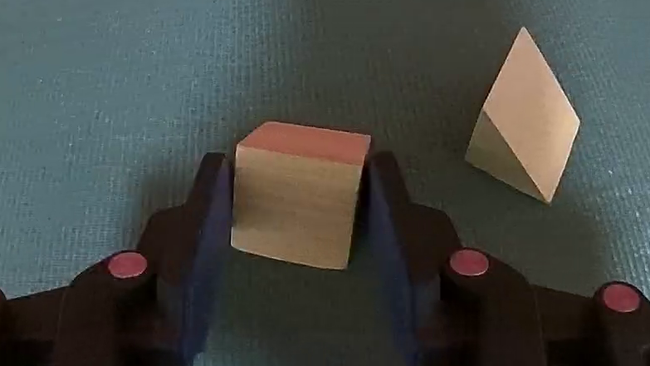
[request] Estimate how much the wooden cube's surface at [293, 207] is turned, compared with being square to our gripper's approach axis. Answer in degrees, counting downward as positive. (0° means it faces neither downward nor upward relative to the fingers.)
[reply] -6
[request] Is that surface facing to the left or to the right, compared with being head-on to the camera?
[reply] To the left.
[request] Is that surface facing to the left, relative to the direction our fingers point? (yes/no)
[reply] Yes.
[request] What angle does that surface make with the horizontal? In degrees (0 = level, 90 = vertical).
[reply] 49 degrees.
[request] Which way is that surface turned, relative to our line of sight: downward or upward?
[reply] Downward.
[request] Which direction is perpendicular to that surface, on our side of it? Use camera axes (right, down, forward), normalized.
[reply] (-0.19, 0.42, -0.89)
